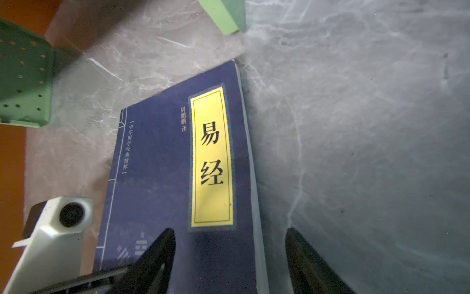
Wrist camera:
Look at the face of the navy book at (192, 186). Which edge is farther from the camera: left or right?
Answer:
Left.
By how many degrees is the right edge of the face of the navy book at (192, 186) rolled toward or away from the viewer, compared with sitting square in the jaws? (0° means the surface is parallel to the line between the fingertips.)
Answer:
Toward by 27°.
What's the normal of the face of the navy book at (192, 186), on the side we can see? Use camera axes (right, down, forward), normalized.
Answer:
(-0.41, -0.23, -0.88)
